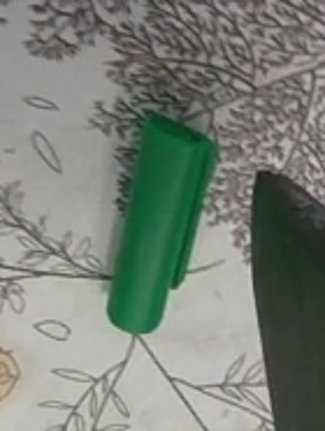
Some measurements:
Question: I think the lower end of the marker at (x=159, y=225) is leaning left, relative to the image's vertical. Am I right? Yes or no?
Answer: Yes

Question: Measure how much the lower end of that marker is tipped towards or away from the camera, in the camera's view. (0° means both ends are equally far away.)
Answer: 28° away from the camera

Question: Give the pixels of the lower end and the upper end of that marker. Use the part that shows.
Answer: (x=132, y=332) and (x=186, y=121)

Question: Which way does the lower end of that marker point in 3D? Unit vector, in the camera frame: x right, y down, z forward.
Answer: x=-0.23, y=0.86, z=0.46

